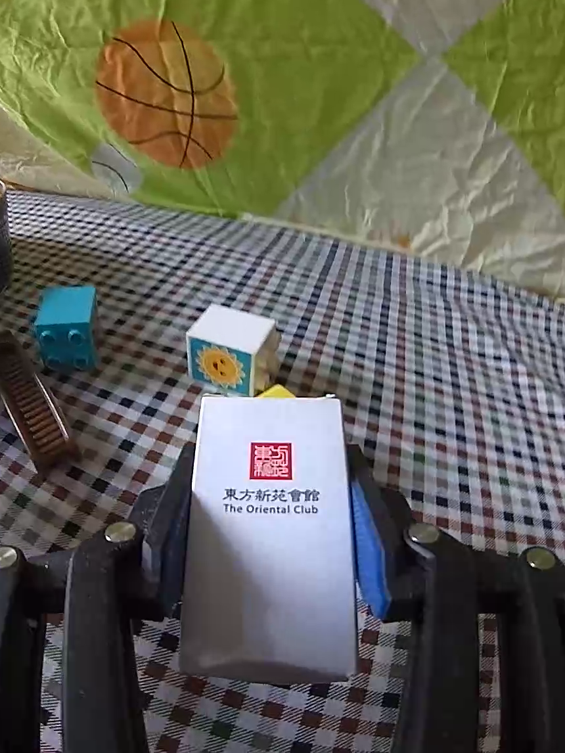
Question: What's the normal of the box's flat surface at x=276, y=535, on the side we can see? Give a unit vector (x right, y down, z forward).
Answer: (-0.01, -0.59, -0.80)

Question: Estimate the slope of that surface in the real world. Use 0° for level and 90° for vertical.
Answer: 15 degrees.

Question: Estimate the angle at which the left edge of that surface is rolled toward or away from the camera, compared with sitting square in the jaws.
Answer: Away from the camera by 2 degrees.

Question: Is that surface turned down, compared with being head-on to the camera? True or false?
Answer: False.

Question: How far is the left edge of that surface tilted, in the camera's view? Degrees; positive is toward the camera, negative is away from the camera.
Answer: -1

